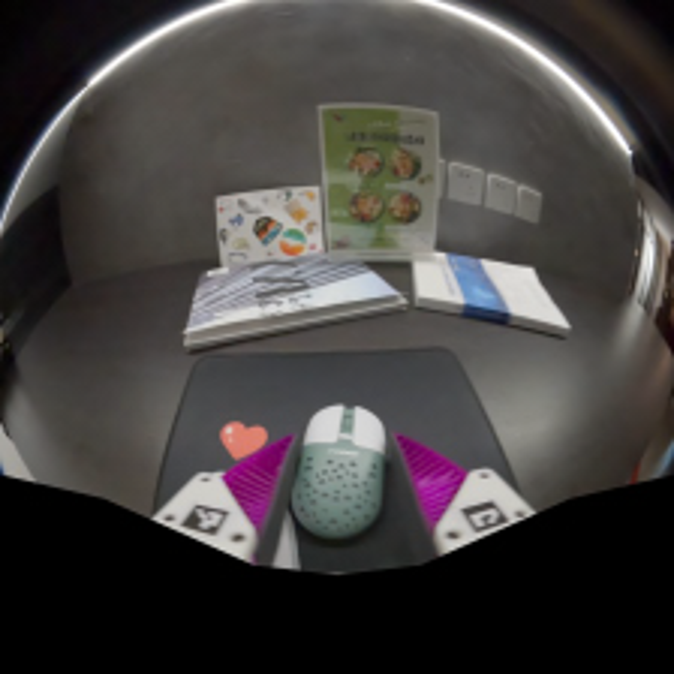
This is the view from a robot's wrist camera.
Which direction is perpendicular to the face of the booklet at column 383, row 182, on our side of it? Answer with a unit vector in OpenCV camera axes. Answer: x=-0.01, y=0.60, z=-0.80
